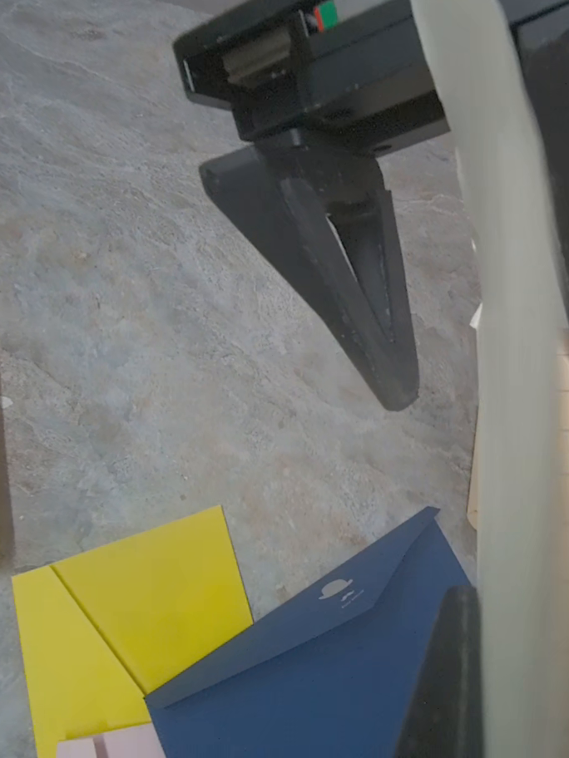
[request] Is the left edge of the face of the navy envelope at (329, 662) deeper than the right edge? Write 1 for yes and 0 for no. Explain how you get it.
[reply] Normal (right, down, forward): x=0.32, y=-0.47, z=-0.83
Result: 0
